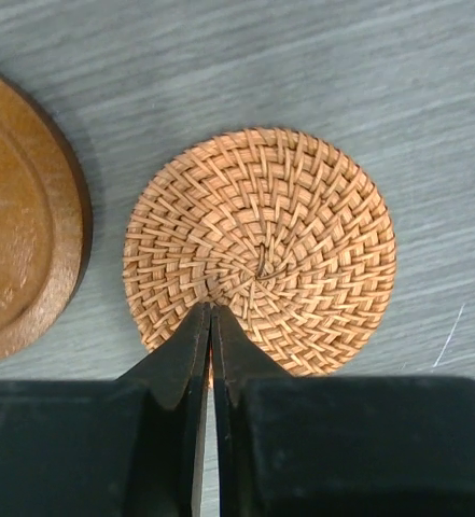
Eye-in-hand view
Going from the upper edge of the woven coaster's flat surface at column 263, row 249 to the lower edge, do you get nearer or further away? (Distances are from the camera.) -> further away
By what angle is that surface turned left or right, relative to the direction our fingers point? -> left by 3 degrees
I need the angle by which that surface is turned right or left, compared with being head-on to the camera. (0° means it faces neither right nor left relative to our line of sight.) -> right by 4 degrees
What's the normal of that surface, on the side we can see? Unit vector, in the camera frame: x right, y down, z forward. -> [0.01, 0.25, -0.97]
